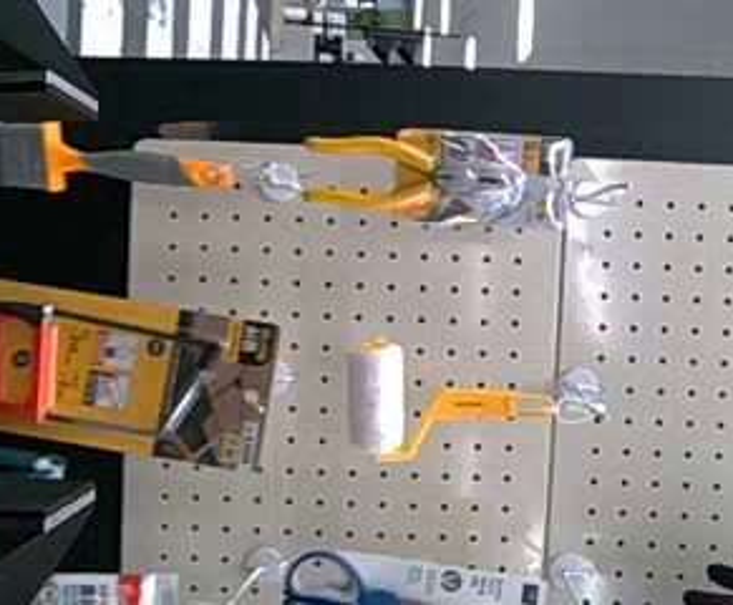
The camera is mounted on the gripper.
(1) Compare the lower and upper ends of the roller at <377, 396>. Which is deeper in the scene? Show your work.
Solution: Ends: upper <375, 339>; lower <378, 454>
Axis, lower to upper (right, down, forward): (-0.03, -0.99, -0.15)
Result: Lower
